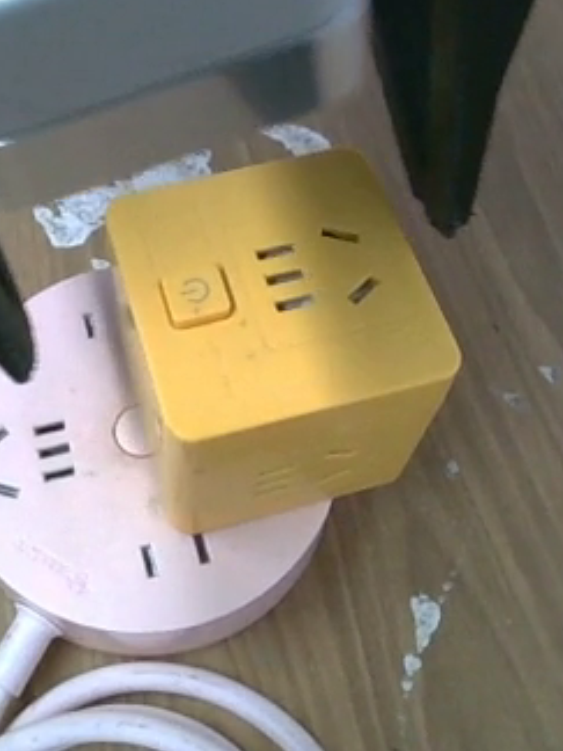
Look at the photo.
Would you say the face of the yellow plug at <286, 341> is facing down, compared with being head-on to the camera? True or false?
False
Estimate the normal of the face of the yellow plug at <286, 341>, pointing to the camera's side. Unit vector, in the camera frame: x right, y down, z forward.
(0.09, -0.43, -0.90)
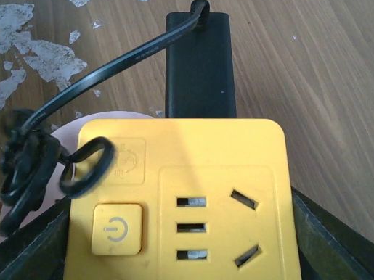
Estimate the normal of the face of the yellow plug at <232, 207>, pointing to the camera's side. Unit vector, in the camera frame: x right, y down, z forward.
(0.05, -0.18, -0.98)
